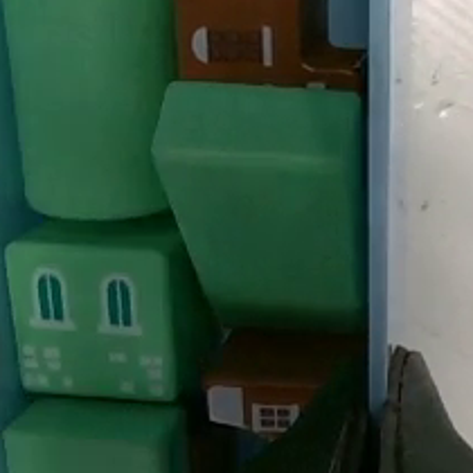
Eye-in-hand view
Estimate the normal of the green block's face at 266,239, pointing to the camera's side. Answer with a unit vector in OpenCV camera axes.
x=-0.20, y=0.73, z=-0.66

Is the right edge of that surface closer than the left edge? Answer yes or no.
yes

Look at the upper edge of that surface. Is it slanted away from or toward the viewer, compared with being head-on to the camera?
toward

